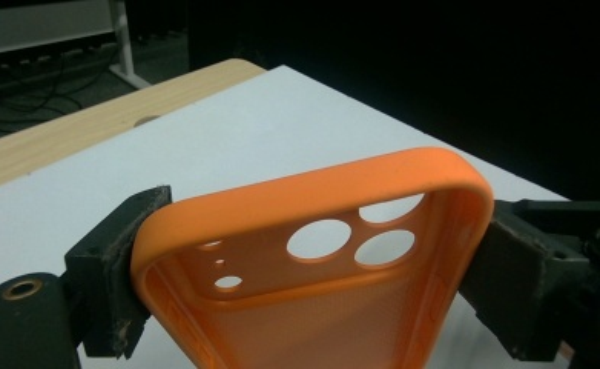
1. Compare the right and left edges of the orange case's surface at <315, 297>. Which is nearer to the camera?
the left edge
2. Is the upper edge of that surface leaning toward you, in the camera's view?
yes
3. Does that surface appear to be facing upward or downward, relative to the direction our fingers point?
downward
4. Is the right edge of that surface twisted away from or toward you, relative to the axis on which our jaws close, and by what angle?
6° away from me
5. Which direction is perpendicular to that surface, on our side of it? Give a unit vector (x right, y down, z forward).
(0.16, 0.56, -0.81)
